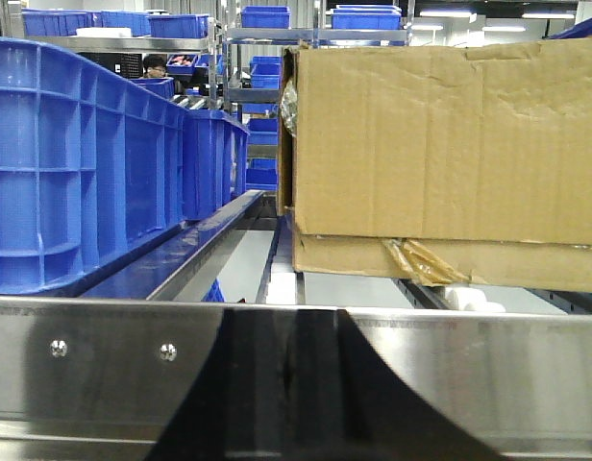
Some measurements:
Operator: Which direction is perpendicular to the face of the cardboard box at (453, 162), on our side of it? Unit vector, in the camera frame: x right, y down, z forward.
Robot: x=-0.13, y=0.12, z=-0.98
